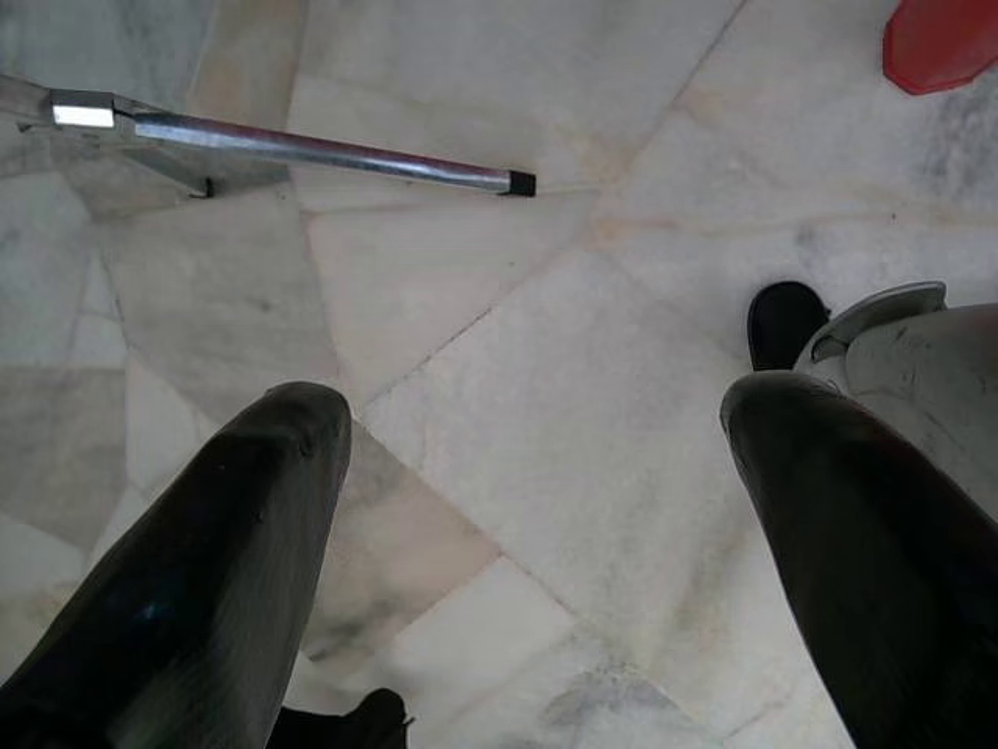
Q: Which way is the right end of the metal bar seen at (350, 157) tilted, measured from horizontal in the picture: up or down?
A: down
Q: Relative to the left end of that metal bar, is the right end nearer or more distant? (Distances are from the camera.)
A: more distant
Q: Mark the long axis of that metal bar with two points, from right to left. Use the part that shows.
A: (535, 186) and (133, 123)
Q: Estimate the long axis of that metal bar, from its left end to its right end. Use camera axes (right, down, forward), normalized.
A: x=0.77, y=-0.07, z=0.63
